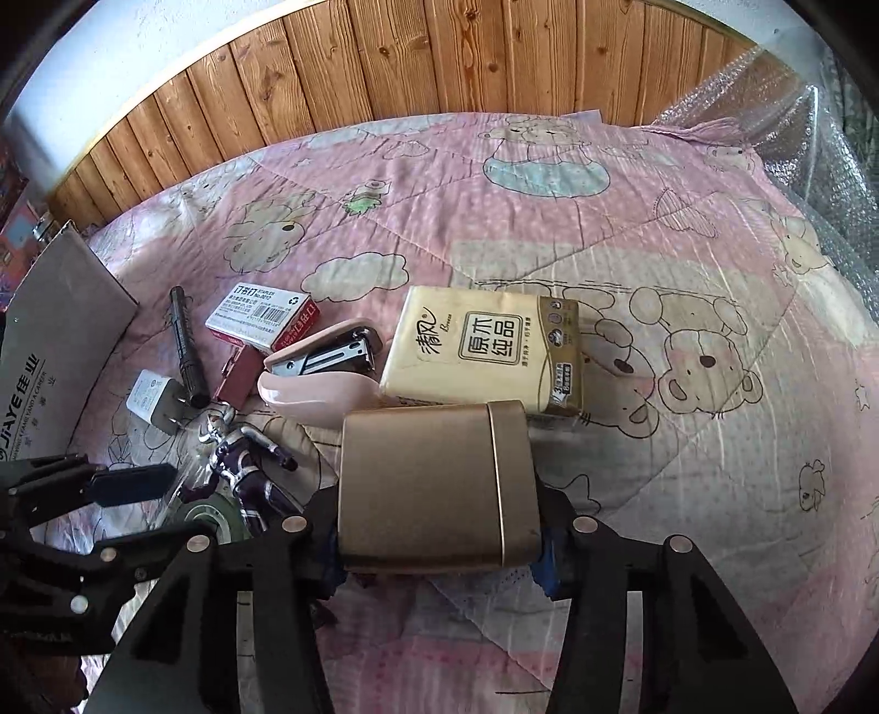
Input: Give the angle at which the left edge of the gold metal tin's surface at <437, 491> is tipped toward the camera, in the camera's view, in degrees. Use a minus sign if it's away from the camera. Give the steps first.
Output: Normal (right, down, forward): (-0.05, -0.54, -0.84)
Result: -3
